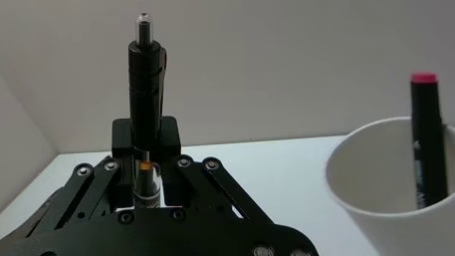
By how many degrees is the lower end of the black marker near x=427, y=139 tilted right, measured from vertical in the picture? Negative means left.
4
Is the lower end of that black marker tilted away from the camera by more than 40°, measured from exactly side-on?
no
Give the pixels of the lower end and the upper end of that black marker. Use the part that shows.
x=433, y=211 and x=422, y=72
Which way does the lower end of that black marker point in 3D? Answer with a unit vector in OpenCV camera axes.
[0.03, 0.97, 0.25]
